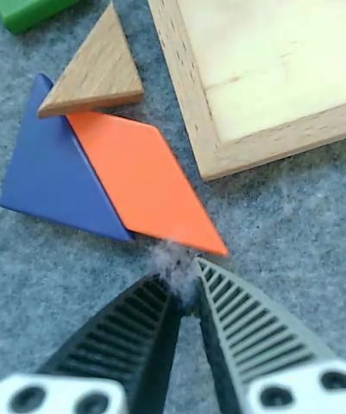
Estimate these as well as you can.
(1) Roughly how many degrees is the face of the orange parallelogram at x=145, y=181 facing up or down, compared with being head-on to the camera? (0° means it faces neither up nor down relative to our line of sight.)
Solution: up by 7 deg
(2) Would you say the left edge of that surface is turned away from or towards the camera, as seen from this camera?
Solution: away from the camera
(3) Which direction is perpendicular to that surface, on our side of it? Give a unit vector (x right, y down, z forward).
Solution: (-0.19, -0.06, -0.98)
